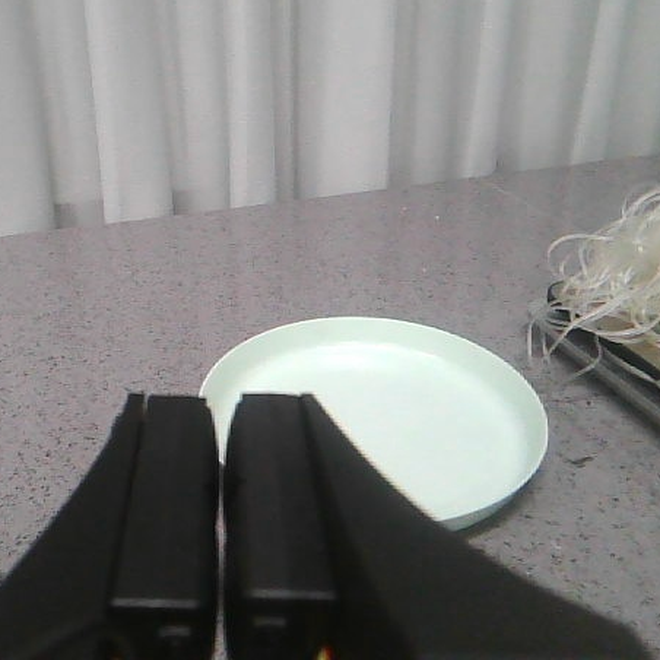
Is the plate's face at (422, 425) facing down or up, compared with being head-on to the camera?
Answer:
Up
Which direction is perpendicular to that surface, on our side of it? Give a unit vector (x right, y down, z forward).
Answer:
(-0.01, -0.86, -0.52)
